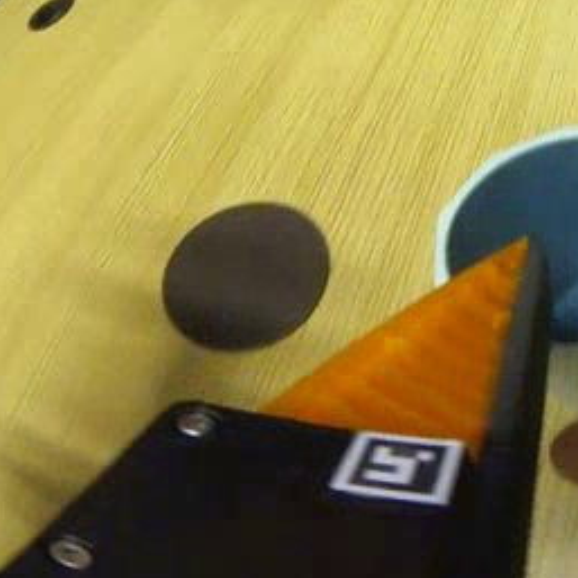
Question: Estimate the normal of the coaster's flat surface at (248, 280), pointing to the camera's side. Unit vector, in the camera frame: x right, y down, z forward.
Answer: [-0.51, -0.41, -0.76]

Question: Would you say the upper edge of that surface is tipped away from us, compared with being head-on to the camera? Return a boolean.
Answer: true

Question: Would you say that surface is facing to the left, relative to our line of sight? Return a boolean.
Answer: true

